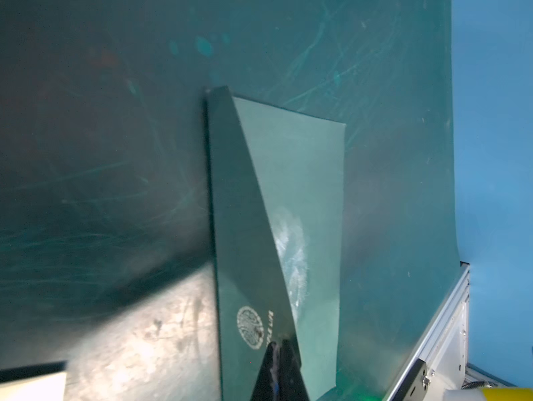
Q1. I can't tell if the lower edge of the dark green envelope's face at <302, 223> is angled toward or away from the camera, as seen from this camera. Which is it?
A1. away

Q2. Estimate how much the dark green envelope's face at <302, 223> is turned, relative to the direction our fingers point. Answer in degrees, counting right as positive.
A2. 38

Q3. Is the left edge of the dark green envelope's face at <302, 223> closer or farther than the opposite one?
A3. closer

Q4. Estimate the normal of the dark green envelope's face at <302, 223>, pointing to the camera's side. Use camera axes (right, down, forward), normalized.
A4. x=0.55, y=0.09, z=-0.83

